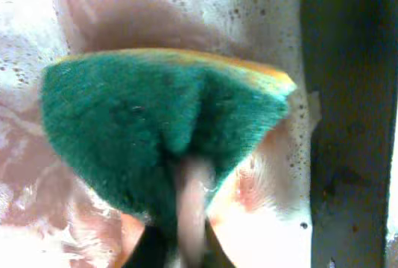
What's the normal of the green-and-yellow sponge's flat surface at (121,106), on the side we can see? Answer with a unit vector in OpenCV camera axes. x=-0.02, y=0.17, z=-0.98
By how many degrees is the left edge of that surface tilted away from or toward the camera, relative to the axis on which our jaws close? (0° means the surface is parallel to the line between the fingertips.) Away by 5°
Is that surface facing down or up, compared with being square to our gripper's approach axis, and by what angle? Up by 16°
